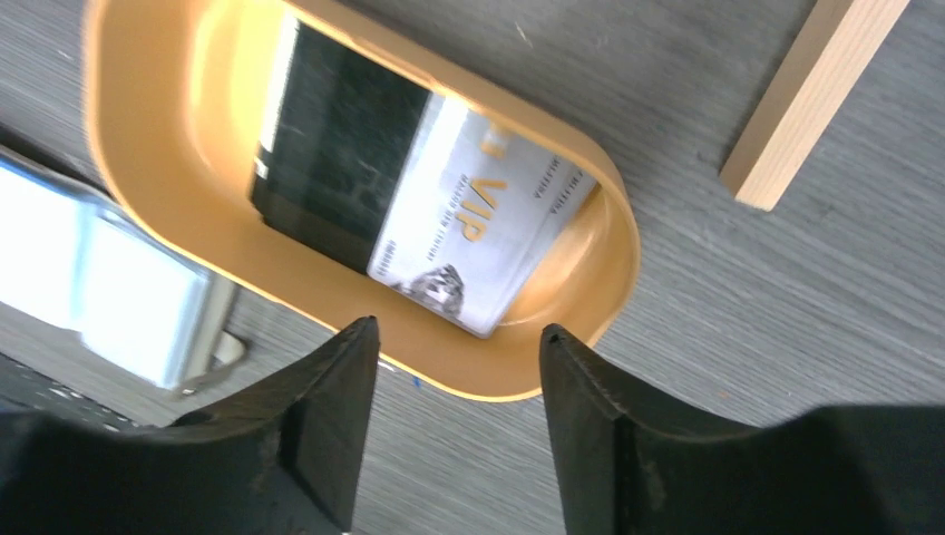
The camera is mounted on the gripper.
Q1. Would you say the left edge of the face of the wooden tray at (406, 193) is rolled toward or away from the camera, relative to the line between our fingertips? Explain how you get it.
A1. Normal (right, down, forward): [-0.25, 0.42, -0.87]
Line between the fingertips: [1.00, 0.00, 0.02]
Result: Away.

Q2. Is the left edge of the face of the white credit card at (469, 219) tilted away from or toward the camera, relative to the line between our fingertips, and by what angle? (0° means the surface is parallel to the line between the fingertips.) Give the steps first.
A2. Normal (right, down, forward): [-0.23, 0.42, -0.88]
Line between the fingertips: [1.00, 0.00, 0.02]
Result: 14° away.

